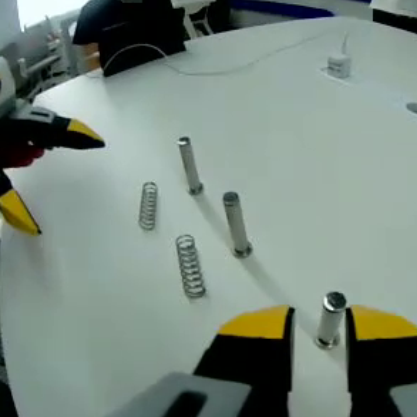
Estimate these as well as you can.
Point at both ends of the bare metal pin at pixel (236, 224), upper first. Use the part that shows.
(229, 192) and (244, 257)

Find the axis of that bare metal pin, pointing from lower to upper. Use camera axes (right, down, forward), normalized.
(-0.20, -0.70, -0.69)

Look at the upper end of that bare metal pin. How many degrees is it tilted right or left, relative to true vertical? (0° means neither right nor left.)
0 degrees.

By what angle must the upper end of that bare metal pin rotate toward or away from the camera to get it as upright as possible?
0 degrees.

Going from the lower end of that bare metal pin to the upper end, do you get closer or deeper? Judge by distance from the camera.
Closer.

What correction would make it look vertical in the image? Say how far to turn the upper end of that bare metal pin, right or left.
Turn it right by 13 degrees.

